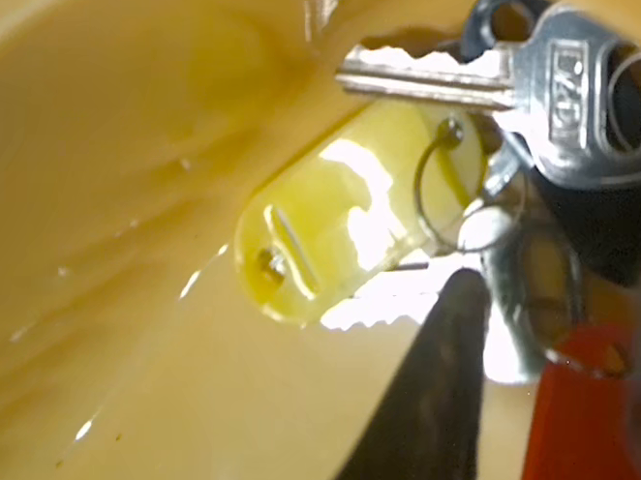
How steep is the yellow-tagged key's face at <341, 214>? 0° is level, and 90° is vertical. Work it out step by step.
Normal (right, down, forward): x=-0.40, y=0.48, z=-0.78
Up: x=-0.47, y=0.39, z=-0.79
Result: 7 degrees.
